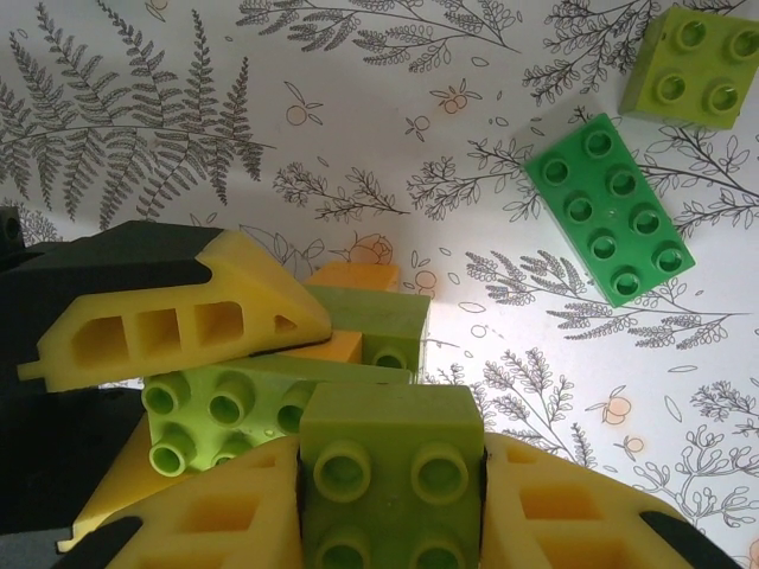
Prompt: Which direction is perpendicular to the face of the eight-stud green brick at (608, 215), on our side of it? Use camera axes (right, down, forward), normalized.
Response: [-0.16, 0.25, -0.96]

